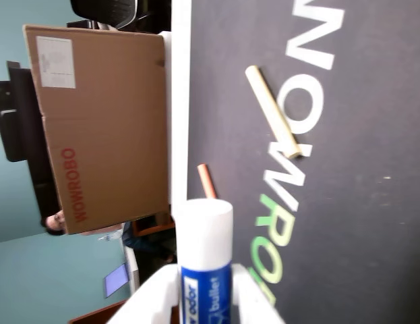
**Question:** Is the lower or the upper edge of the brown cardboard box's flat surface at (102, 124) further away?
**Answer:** lower

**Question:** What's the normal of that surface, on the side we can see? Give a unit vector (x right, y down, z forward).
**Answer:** (0.45, 0.34, -0.83)

